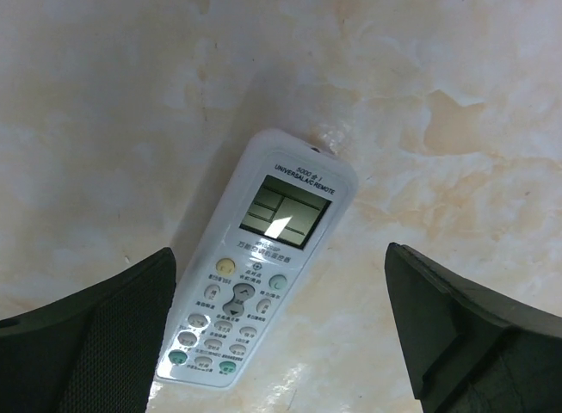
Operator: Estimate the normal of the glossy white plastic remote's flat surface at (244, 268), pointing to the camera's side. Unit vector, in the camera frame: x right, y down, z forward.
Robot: x=0.23, y=0.44, z=-0.87
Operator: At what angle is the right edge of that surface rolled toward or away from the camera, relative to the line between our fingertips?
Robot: Away by 14°.
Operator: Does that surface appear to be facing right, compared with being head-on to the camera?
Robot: Yes.
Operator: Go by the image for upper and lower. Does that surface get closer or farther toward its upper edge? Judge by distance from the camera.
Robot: Closer.
